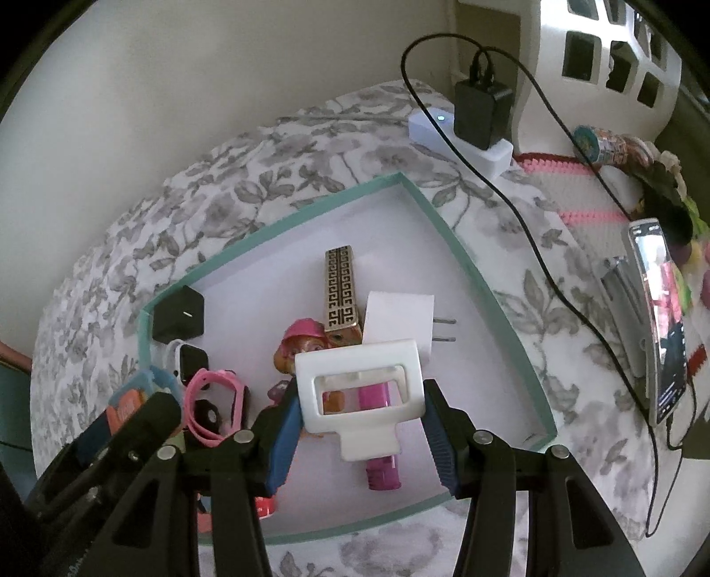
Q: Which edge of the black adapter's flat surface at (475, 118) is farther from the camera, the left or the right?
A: Left.
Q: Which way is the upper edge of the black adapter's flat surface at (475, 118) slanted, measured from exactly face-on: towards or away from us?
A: Towards.
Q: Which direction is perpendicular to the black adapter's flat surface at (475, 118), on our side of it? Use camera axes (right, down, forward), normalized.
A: (-0.69, 0.71, -0.16)
